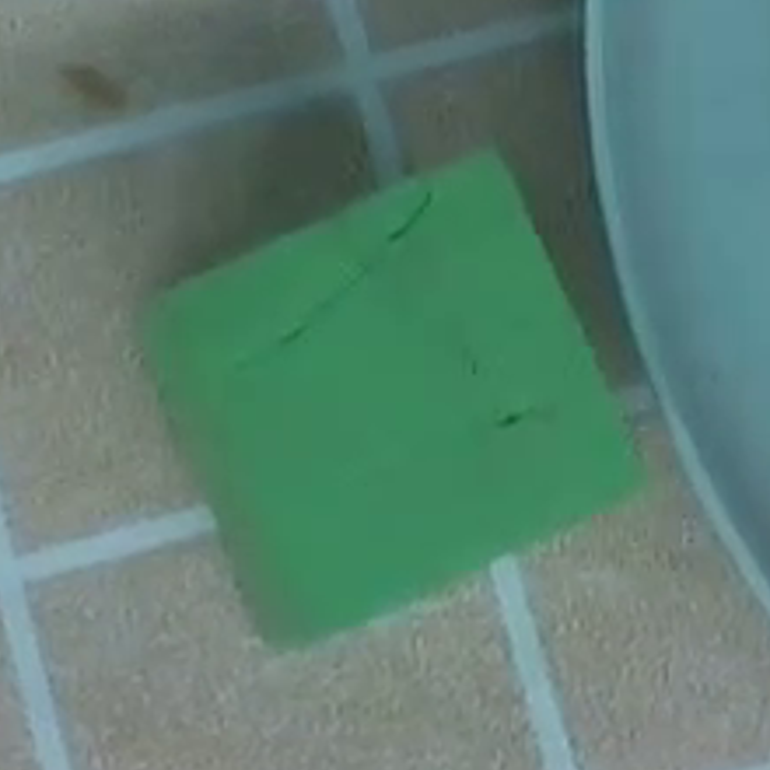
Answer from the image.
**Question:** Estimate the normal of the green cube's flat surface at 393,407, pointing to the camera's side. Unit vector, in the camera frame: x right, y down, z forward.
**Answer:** [0.15, -0.08, -0.99]

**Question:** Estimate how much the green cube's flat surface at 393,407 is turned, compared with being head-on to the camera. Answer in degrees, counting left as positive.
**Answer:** -9

